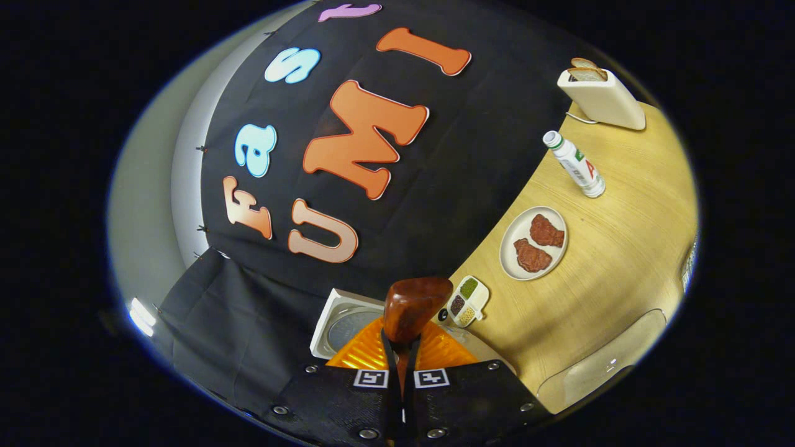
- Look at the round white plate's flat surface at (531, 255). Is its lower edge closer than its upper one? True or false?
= true
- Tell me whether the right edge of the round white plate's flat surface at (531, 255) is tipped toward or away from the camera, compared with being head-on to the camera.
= toward the camera
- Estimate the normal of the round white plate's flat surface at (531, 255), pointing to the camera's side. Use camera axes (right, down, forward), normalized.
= [-0.89, -0.41, -0.21]
